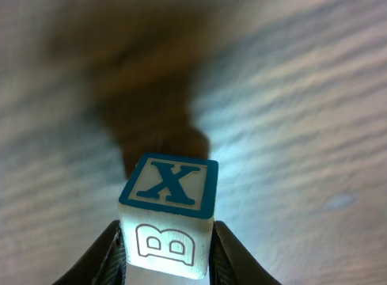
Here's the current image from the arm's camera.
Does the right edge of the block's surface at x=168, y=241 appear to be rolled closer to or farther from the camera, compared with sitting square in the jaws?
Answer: closer
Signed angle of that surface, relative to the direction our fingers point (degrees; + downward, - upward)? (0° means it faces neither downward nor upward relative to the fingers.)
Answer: 3
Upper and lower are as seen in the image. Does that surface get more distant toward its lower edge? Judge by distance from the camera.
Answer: yes
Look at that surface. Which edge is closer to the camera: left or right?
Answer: right
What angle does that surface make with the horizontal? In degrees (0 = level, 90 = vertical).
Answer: 14 deg
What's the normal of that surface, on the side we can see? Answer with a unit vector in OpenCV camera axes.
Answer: (-0.10, 0.45, -0.88)
